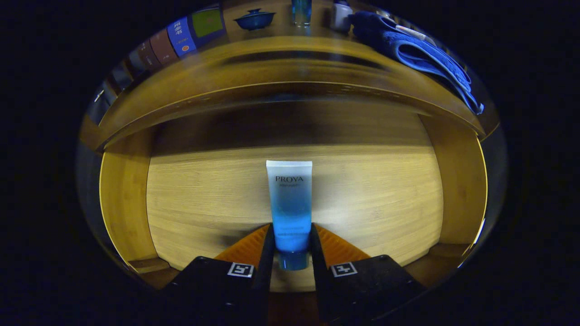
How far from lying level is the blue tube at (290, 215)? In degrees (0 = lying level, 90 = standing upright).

15 degrees

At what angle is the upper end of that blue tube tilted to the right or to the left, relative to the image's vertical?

To the left by 3 degrees

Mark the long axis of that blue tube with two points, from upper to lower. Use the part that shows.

(287, 159) and (294, 270)

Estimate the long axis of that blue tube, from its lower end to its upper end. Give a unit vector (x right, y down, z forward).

[-0.04, -1.00, 0.01]

